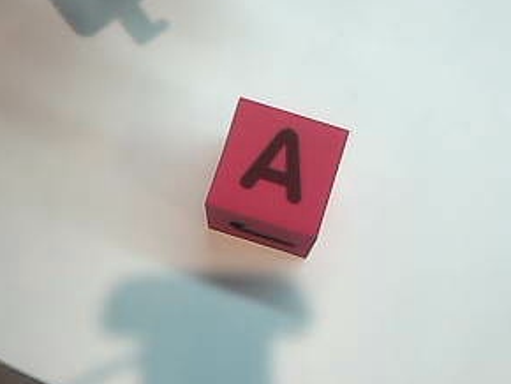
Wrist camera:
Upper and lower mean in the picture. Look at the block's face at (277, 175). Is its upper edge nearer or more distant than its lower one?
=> more distant
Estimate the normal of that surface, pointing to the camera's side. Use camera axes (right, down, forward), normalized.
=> [0.03, -0.24, -0.97]
